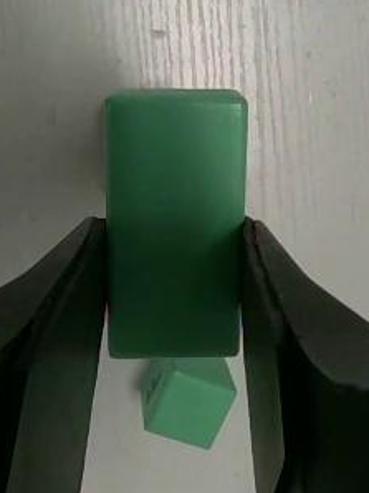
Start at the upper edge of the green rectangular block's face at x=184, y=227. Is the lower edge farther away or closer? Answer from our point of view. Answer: Farther away.
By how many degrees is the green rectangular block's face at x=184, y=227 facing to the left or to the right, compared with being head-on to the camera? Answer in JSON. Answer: {"direction": "right", "degrees": 3}
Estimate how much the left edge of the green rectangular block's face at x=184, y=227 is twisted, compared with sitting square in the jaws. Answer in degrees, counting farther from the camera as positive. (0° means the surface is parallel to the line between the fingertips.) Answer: -5
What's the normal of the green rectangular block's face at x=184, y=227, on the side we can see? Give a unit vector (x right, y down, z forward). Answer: (0.05, 0.35, -0.94)
